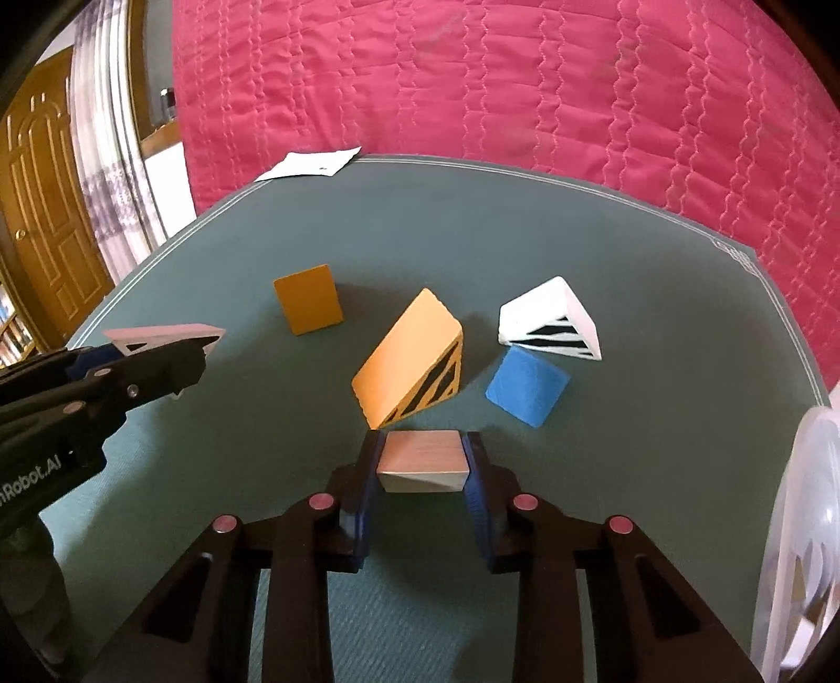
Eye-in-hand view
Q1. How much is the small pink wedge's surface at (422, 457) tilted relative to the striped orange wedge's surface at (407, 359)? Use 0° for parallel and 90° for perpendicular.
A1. 61°

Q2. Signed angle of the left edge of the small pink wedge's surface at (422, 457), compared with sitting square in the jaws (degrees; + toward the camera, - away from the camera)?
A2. 0

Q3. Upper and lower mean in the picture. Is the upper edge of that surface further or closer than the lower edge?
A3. Further

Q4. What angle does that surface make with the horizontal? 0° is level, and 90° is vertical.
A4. 26°

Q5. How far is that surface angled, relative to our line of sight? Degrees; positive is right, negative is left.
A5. 0

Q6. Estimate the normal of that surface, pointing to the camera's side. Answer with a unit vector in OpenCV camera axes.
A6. x=0.00, y=-0.94, z=-0.35

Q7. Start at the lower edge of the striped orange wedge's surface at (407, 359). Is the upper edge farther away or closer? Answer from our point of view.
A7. Farther away

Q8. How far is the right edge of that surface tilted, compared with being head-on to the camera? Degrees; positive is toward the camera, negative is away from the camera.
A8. 44

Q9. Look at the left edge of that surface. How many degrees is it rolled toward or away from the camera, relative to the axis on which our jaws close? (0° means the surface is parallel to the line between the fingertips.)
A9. 40° away from the camera

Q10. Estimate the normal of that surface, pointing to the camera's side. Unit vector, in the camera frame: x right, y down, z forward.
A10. x=-0.65, y=-0.25, z=-0.72

